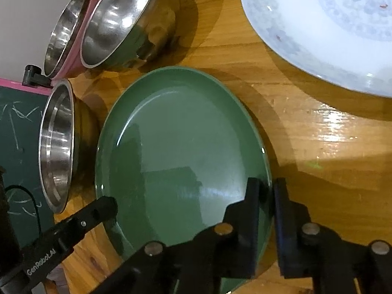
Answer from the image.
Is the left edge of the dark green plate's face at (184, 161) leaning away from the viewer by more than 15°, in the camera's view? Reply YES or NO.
YES

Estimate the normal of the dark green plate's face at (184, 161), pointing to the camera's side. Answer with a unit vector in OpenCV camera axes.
(-0.59, -0.03, -0.81)

